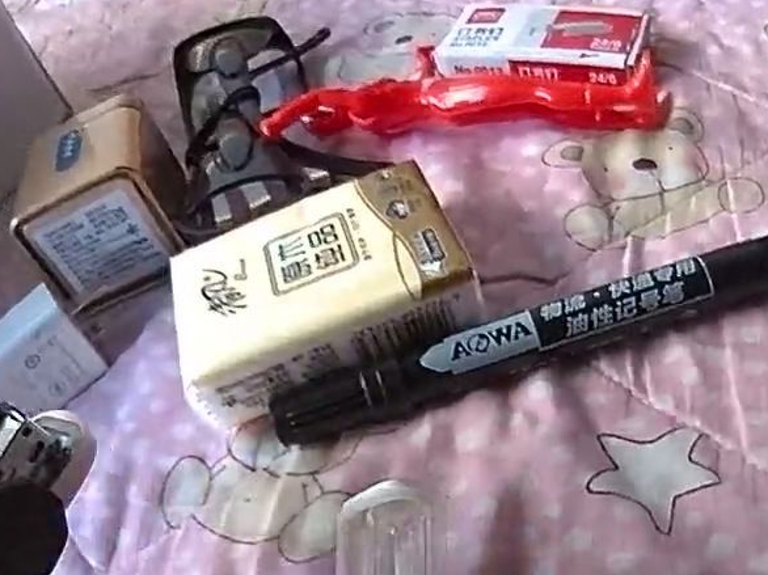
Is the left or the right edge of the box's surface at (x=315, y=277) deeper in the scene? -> the left edge
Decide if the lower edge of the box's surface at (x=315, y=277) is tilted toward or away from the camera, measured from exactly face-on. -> toward the camera
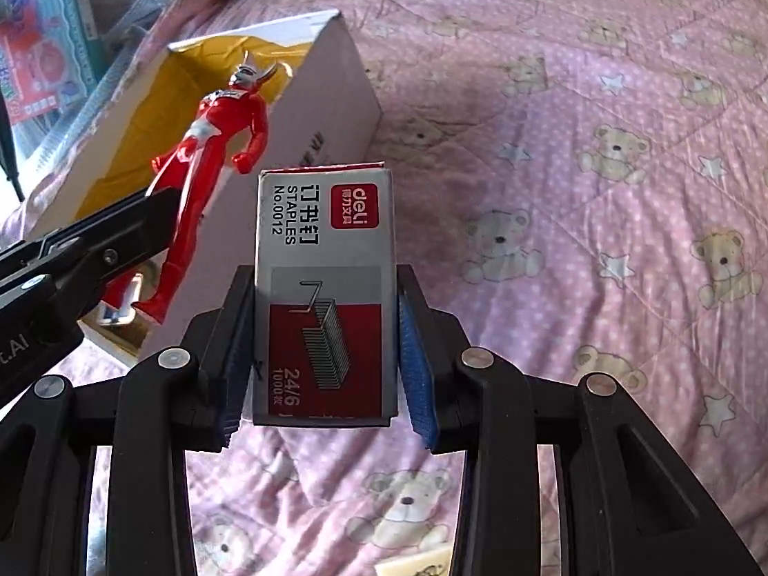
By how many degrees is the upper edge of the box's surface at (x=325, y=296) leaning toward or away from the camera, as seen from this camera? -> away from the camera by 6 deg
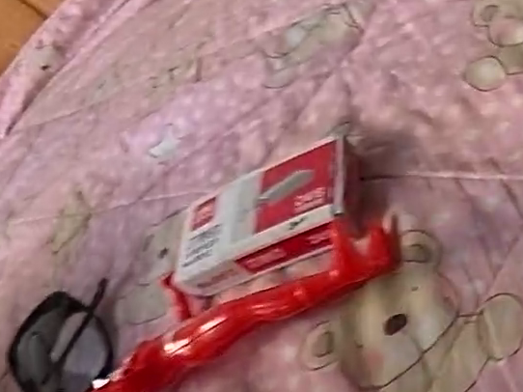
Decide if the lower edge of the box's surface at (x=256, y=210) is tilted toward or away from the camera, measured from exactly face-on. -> toward the camera
